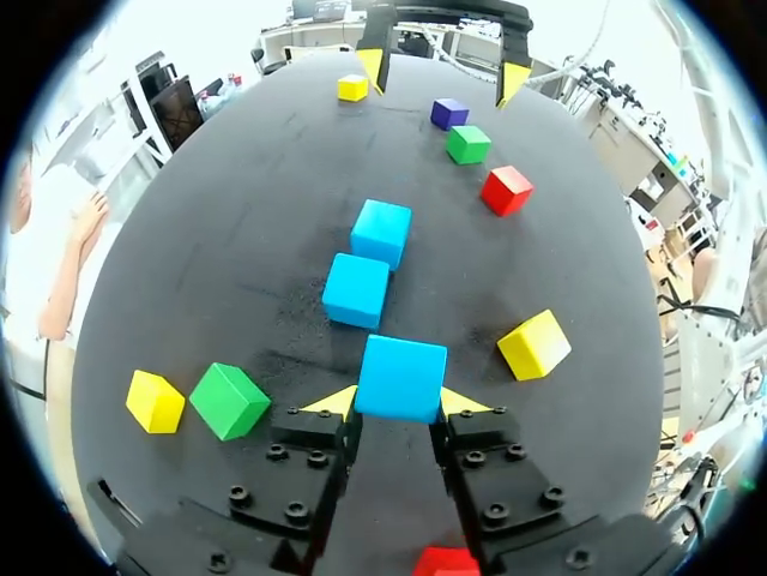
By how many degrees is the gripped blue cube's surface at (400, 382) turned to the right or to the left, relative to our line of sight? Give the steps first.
Normal (right, down, forward): x=-0.01, y=-0.41, z=-0.91
Result: 3 degrees right
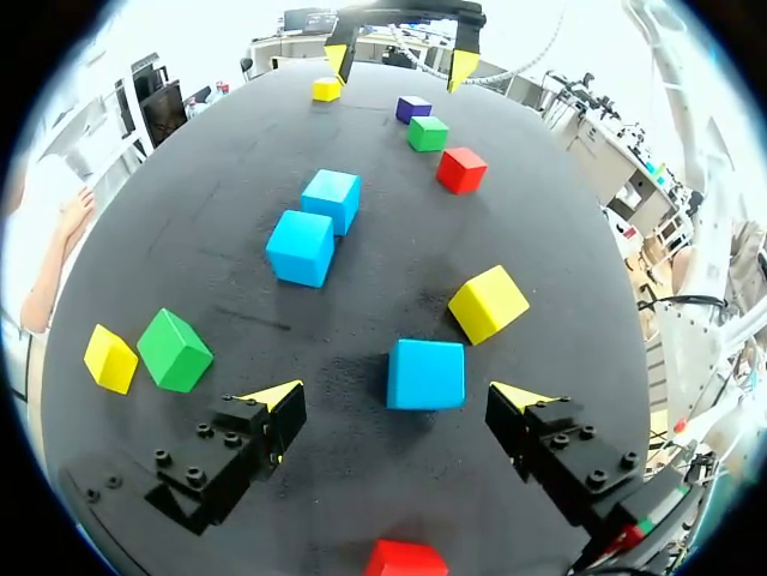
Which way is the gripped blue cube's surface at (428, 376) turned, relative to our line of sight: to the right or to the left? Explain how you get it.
Normal (right, down, forward): x=0.10, y=-0.44, z=-0.89
Result: right
